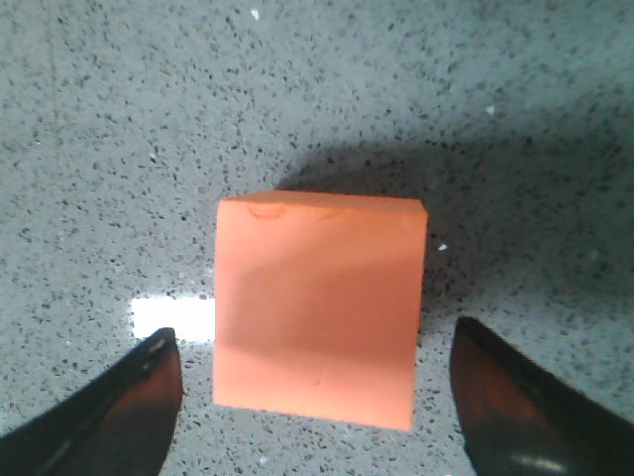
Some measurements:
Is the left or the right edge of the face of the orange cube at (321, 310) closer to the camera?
right

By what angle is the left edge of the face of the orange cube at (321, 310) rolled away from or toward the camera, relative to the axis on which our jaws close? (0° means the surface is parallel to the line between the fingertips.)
8 degrees away

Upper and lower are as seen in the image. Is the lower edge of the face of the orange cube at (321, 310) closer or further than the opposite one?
further

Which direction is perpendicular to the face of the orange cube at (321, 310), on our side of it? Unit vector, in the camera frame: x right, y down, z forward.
[-0.16, 0.09, -0.98]

